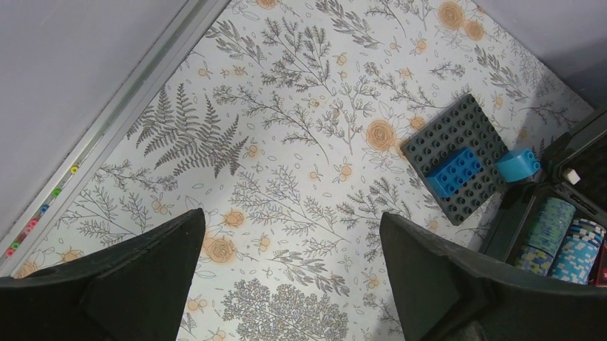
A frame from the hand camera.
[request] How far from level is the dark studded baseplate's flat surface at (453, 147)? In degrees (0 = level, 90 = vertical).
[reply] 1 deg
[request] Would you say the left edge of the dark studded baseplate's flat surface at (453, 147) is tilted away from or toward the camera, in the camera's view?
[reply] toward
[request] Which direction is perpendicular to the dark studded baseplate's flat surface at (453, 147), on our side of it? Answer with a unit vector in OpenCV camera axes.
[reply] x=0.21, y=-0.07, z=-0.98
